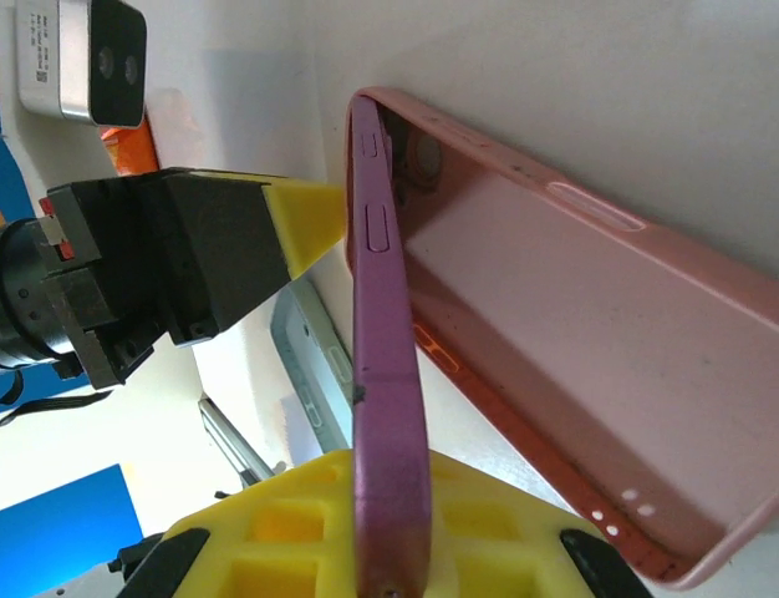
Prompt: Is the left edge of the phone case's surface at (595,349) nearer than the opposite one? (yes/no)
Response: no

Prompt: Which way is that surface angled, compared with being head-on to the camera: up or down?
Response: down

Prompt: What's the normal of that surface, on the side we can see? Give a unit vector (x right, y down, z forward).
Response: (-0.82, 0.19, -0.54)

